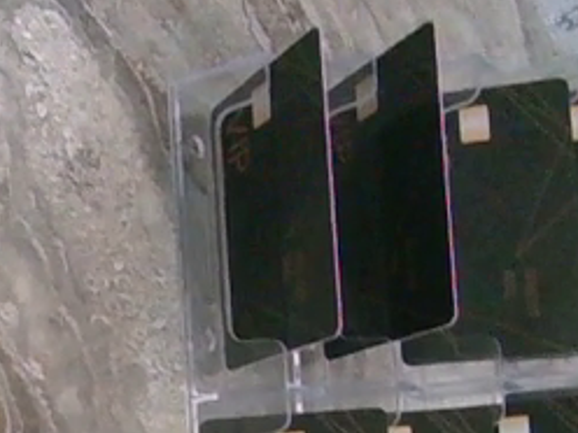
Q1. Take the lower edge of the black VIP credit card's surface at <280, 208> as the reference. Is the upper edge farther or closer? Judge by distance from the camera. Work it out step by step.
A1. Normal (right, down, forward): (-0.71, -0.18, -0.68)
Result: farther

